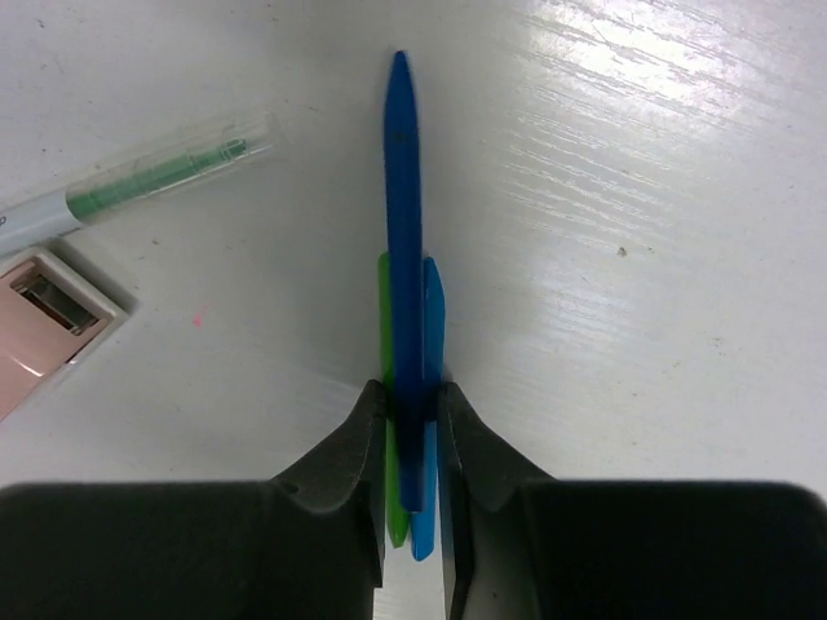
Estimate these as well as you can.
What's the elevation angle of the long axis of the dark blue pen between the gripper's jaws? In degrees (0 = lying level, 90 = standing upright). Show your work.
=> Ends: upper column 400, row 52; lower column 412, row 512
Axis, lower to upper (right, down, forward): x=-0.02, y=-0.91, z=-0.42
Up: x=-0.07, y=0.51, z=-0.86
Result: 6°
